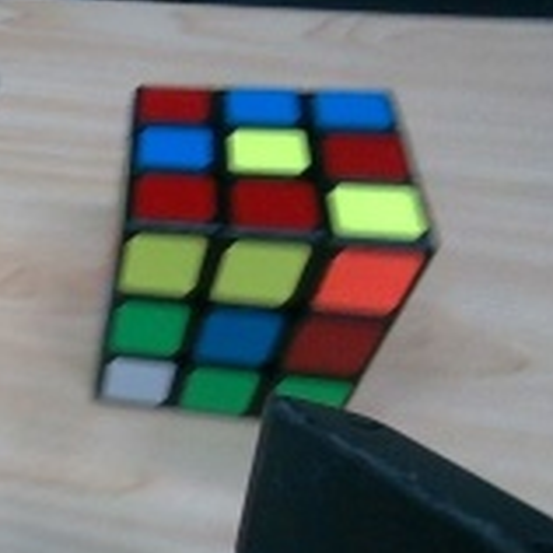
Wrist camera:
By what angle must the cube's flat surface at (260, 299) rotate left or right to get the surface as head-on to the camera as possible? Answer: Turn it left by 8 degrees.
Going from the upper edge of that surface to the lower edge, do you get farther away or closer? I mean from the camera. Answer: Farther away.
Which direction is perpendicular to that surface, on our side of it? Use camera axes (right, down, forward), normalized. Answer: x=0.13, y=0.63, z=-0.77
